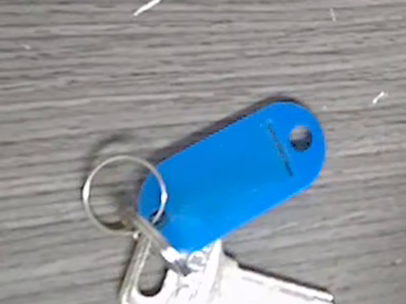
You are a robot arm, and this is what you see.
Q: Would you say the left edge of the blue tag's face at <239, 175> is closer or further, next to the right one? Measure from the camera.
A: Closer
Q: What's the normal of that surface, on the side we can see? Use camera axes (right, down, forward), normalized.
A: x=0.23, y=-0.07, z=-0.97
